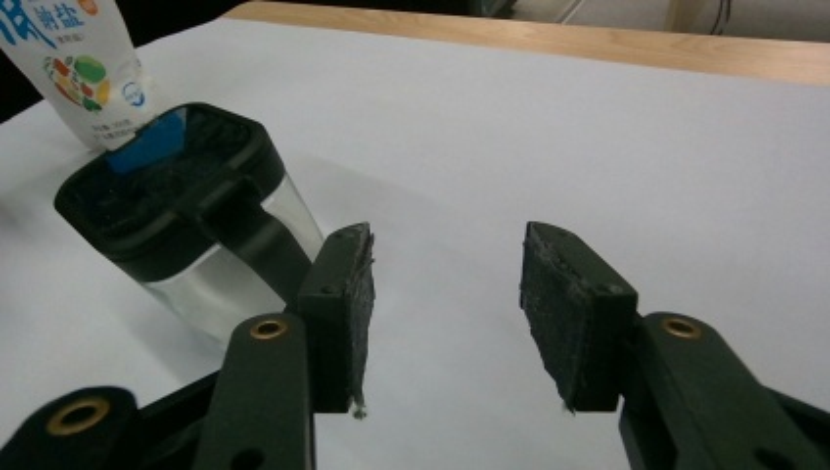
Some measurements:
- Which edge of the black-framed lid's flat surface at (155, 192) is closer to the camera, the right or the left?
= right
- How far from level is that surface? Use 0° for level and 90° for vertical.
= 3 deg
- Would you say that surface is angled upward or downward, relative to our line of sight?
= up
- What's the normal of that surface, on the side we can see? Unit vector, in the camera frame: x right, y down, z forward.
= (-0.19, -0.68, -0.71)
